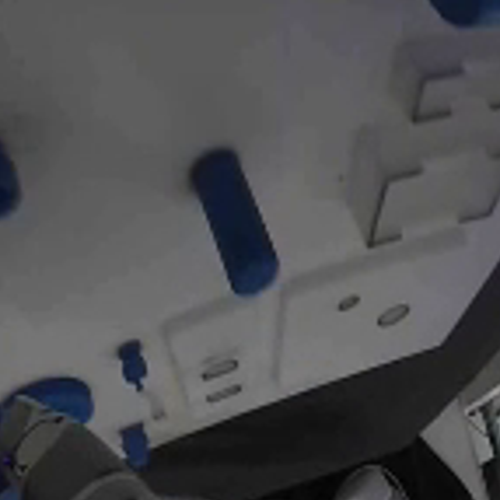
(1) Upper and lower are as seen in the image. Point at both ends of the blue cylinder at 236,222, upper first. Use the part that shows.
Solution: 208,153 and 260,291
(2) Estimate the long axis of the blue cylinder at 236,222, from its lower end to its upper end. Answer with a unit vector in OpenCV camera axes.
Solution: x=-0.35, y=-0.82, z=0.45
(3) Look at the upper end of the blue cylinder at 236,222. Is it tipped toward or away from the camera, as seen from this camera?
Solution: Away from the camera.
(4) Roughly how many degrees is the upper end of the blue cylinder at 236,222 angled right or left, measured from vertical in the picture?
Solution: Left by 21 deg.
